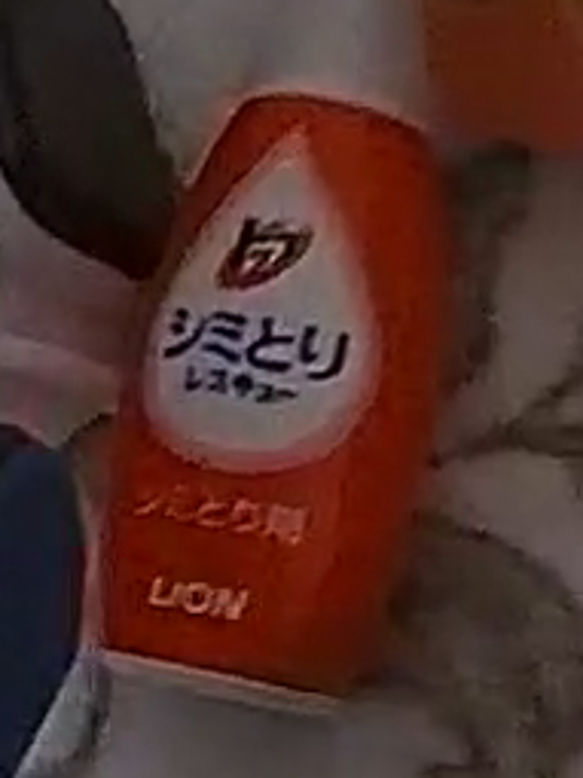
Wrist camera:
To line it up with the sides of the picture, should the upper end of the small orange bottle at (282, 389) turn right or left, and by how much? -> Turn it 10 degrees left.
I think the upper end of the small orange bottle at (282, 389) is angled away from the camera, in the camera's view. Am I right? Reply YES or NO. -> YES
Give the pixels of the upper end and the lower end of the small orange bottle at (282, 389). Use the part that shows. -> (339, 87) and (232, 692)
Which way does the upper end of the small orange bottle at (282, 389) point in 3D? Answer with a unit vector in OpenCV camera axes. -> (0.18, -0.96, 0.19)
